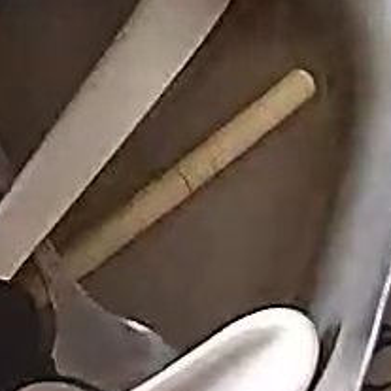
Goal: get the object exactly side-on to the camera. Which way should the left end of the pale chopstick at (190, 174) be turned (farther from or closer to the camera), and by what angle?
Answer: turn it farther from the camera by 13 deg
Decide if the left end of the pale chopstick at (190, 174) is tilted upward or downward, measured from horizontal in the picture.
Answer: down
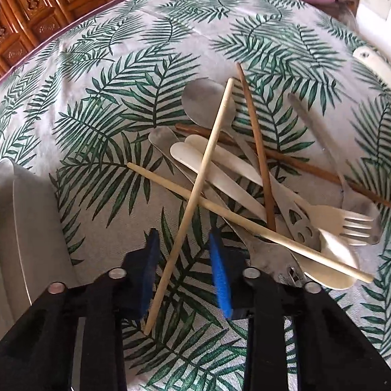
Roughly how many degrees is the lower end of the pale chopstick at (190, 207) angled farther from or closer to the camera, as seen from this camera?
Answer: closer by 3 deg
